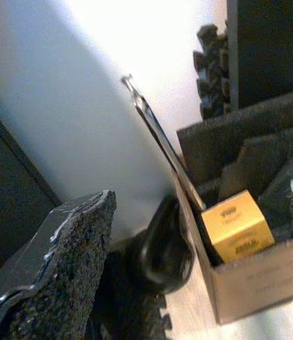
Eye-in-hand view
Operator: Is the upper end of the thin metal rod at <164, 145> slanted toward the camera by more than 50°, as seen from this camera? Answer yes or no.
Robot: no
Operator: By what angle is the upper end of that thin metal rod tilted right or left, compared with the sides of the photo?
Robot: 30° left
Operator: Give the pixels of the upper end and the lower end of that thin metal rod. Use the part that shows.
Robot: <124, 76> and <202, 210>
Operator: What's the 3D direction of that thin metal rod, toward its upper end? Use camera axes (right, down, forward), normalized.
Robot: x=-0.48, y=-0.74, z=-0.46
